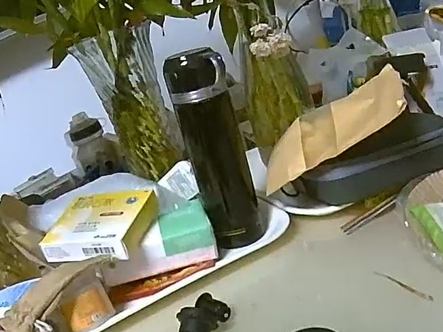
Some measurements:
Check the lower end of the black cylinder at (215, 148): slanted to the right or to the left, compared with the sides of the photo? To the right
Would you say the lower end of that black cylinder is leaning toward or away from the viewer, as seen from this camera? Away from the viewer
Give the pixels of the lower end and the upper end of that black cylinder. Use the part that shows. (242, 246) and (187, 50)
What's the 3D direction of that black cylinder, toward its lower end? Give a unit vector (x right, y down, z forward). x=0.25, y=0.92, z=0.32
